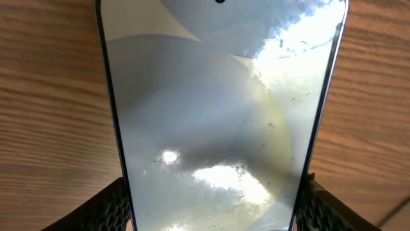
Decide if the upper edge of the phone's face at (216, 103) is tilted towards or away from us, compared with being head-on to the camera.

Towards

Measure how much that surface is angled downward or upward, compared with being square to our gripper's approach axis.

6° up

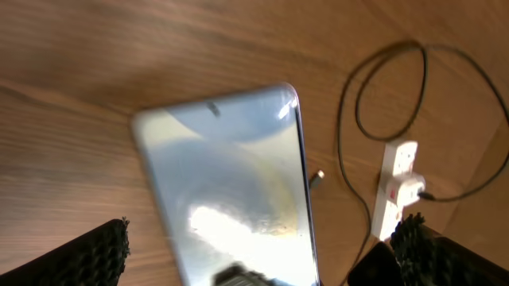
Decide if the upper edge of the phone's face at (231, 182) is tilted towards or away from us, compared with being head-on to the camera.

Towards

